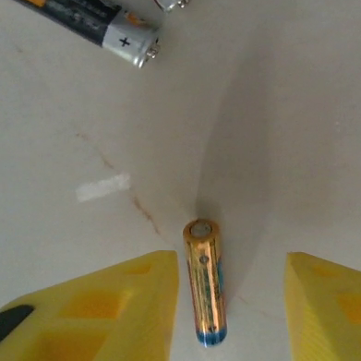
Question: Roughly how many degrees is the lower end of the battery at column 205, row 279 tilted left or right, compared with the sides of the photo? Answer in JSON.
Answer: {"direction": "right", "degrees": 6}

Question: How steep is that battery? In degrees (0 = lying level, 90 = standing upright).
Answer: 4°

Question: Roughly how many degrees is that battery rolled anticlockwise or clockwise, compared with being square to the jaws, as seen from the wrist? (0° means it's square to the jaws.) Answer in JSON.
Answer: {"direction": "anticlockwise", "degrees": 4}

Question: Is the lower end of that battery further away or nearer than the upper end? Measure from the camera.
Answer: Further away

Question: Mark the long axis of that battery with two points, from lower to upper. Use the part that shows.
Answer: column 213, row 345 and column 199, row 219

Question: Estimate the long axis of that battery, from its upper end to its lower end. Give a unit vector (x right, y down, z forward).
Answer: (0.12, 0.90, 0.43)

